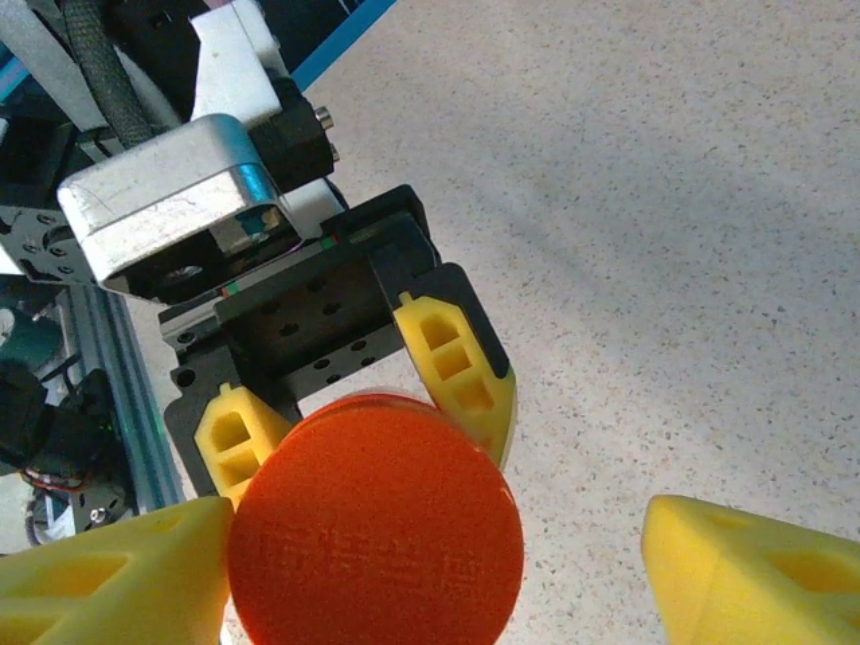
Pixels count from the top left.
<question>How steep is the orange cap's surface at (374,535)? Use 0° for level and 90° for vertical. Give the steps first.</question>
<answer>Normal (right, down, forward): (0.08, -0.16, -0.98)
Up: (-0.44, -0.42, -0.80)
Result: 35 degrees</answer>
